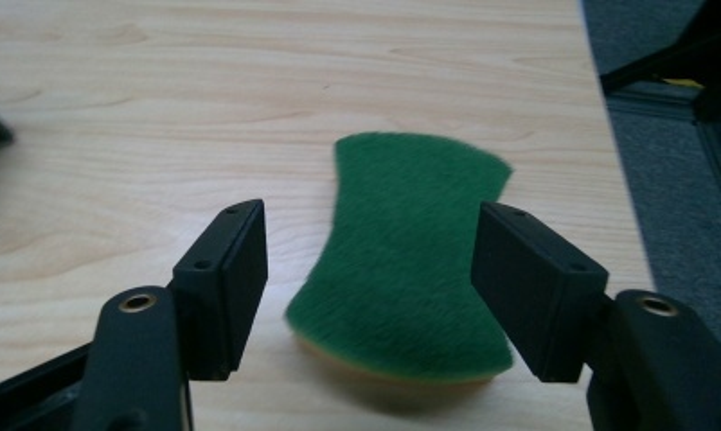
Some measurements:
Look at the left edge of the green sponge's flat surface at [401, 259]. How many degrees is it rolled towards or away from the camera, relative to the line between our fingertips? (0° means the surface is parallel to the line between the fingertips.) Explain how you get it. Normal (right, down, forward): (-0.01, -0.51, -0.86)
Line between the fingertips: (1.00, 0.01, 0.06)
Result: 4 degrees away
